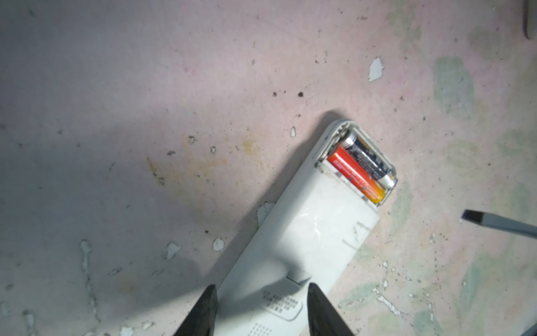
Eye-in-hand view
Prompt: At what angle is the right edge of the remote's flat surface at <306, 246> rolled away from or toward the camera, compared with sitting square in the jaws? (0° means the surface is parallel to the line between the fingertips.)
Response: 11° away.

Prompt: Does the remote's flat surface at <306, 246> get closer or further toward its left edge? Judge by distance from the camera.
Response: Closer.

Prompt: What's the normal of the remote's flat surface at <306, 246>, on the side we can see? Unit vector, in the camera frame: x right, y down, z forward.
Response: (0.25, 0.05, -0.97)

